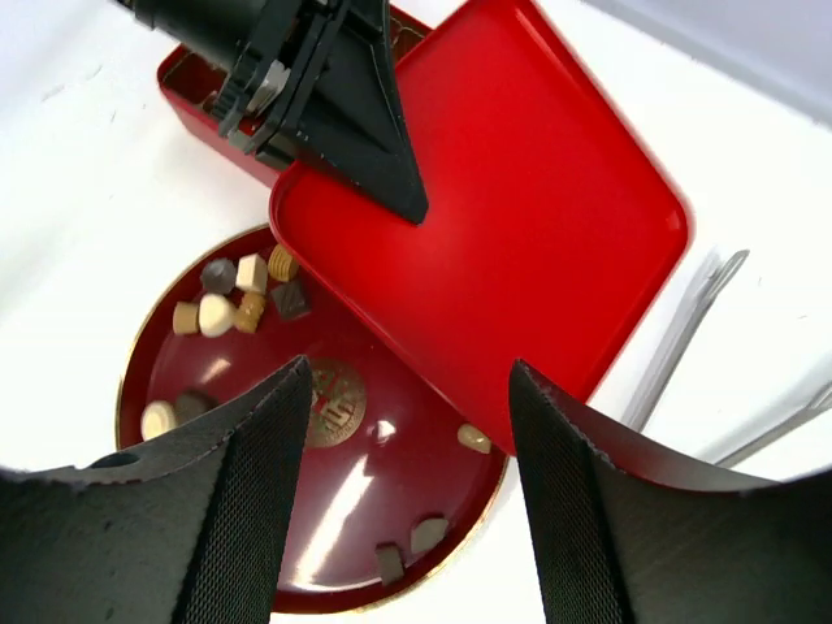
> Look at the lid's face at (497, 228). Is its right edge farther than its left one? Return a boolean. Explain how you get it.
Normal (right, down, forward): (0.37, -0.02, -0.93)
Result: True
